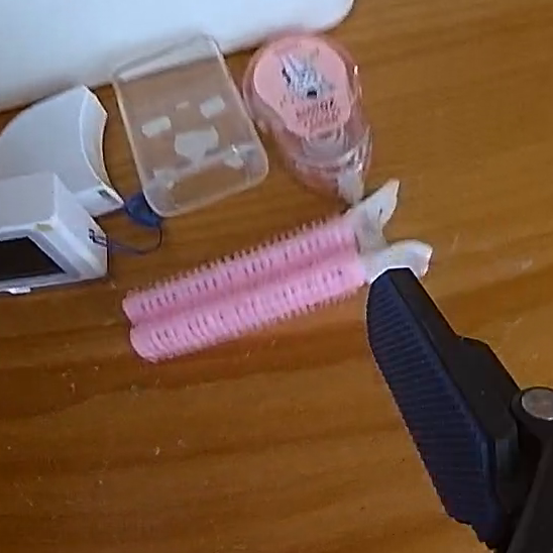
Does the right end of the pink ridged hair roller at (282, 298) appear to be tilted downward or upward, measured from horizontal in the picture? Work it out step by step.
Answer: Ends: right (428, 240); left (133, 347)
Result: up
